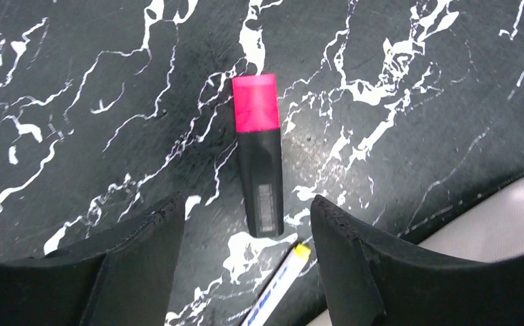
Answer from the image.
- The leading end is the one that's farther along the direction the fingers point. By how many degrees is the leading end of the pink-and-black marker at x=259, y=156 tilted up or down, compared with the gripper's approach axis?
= Up by 55 degrees.
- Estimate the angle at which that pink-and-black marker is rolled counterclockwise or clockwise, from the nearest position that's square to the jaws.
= Counterclockwise by 5 degrees.
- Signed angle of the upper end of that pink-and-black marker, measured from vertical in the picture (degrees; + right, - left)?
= -4
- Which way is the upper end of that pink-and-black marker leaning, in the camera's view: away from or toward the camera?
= Toward.
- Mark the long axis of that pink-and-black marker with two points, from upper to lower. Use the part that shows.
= x=254, y=75 and x=265, y=236
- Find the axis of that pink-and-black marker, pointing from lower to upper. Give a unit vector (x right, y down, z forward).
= [-0.06, -0.96, -0.26]
